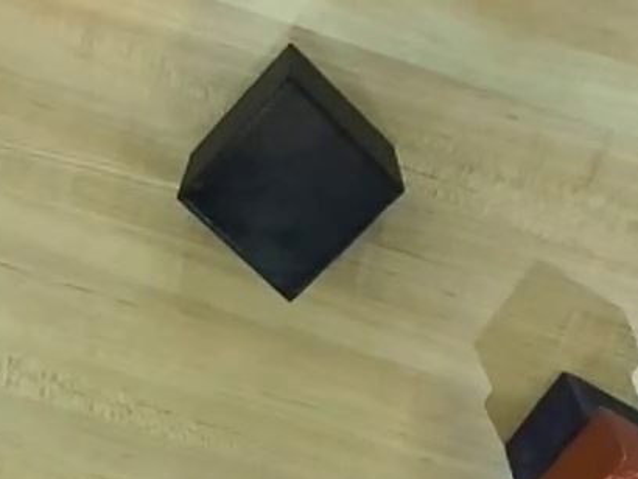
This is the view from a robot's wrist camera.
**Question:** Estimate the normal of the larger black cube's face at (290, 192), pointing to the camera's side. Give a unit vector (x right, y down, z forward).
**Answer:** [0.02, 0.32, -0.95]

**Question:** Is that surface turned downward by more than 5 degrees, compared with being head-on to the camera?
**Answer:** Yes

